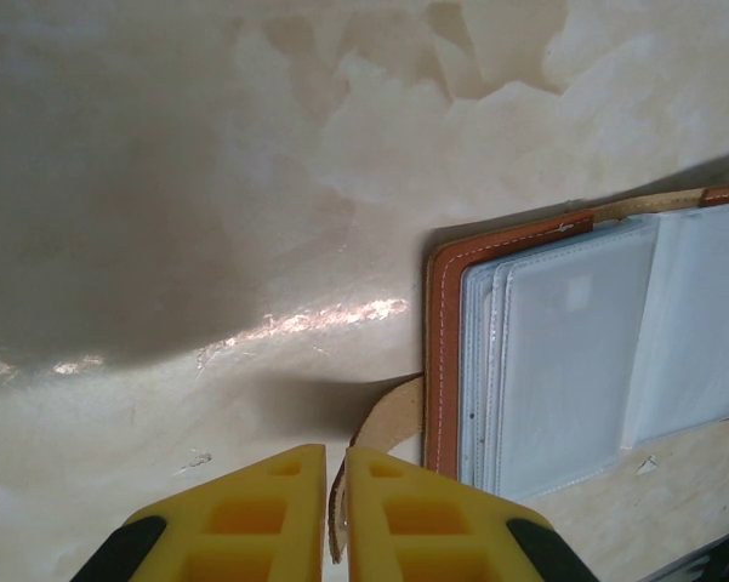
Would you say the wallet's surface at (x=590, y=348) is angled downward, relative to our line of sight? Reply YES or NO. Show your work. Normal (right, down, forward): x=0.42, y=0.36, z=-0.83
Result: YES
